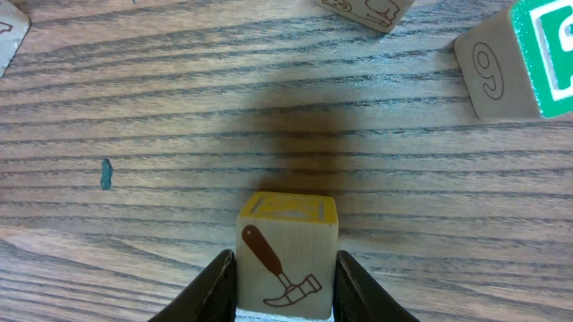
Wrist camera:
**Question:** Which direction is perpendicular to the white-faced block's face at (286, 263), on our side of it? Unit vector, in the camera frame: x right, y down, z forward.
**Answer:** (-0.08, 0.11, -0.99)

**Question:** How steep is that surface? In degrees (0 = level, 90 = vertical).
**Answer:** 2 deg

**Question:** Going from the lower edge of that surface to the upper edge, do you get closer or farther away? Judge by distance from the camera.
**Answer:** Closer

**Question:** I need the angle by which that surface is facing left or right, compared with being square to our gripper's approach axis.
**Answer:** Left by 5 deg

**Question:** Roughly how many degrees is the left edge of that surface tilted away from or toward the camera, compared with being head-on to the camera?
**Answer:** Away by 5 deg

